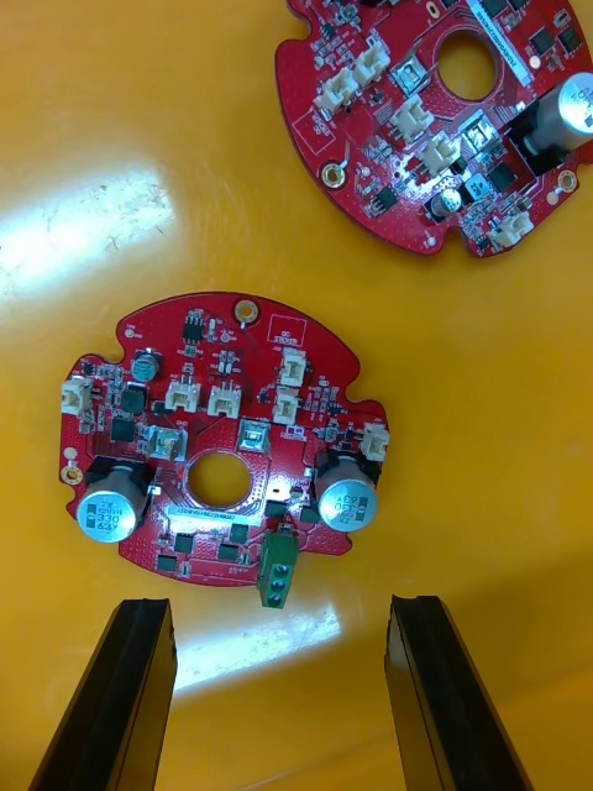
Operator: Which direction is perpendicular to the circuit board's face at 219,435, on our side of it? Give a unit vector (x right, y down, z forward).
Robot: x=0.08, y=0.31, z=-0.95
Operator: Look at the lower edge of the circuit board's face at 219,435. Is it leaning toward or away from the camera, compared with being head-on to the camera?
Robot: away from the camera
